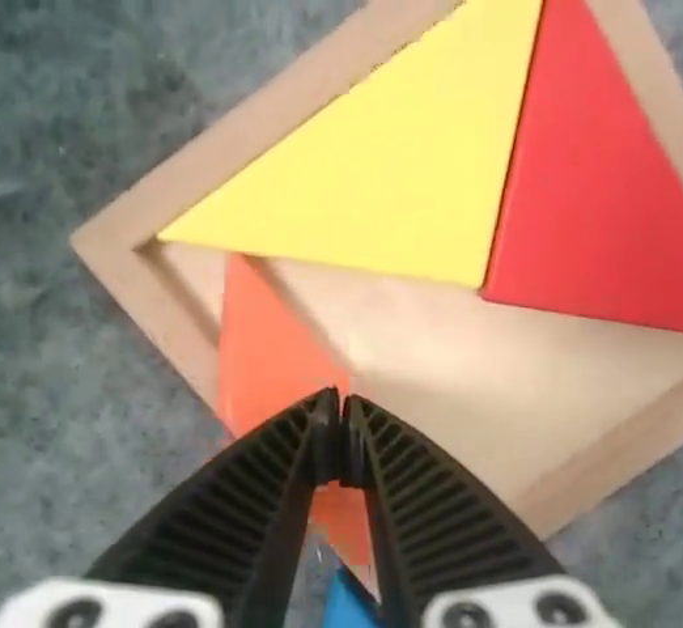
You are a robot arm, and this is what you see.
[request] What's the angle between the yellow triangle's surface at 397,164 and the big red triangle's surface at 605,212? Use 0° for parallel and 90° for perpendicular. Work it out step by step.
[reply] Normal (right, down, forward): (0.06, 0.25, -0.97)
Other normal: (0.07, 0.22, -0.97)
Result: 2°.
